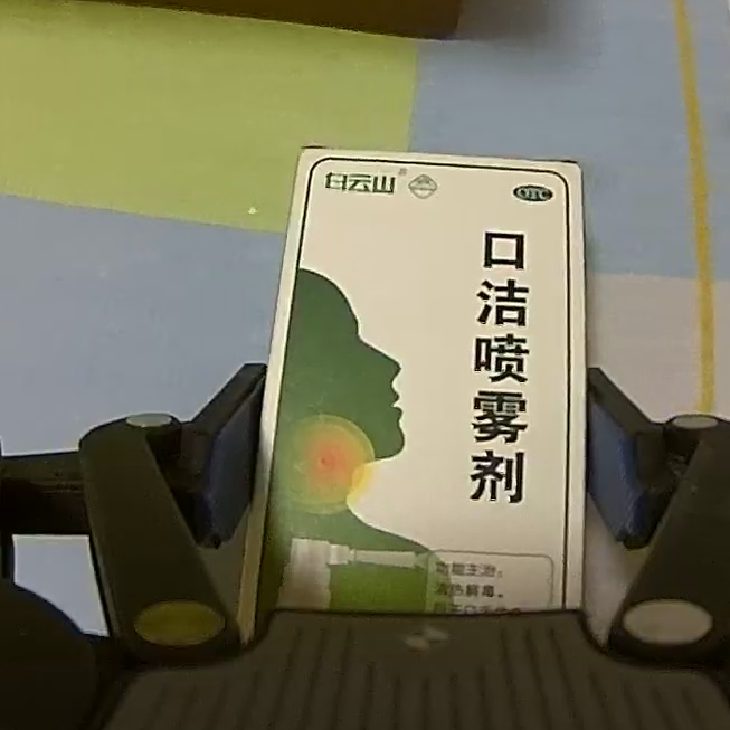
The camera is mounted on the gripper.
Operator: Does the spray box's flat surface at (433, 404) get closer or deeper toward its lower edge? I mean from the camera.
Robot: Closer.
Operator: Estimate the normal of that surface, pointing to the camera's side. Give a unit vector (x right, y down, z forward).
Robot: x=-0.05, y=-0.28, z=-0.96
